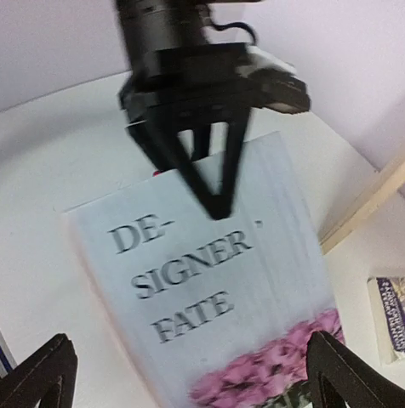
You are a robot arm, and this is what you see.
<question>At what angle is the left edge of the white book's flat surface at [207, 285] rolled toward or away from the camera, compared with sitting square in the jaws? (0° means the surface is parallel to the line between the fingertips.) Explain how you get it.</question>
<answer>Normal (right, down, forward): [0.29, -0.07, -0.95]
Line between the fingertips: [1.00, -0.02, 0.04]
Result: toward by 15 degrees</answer>
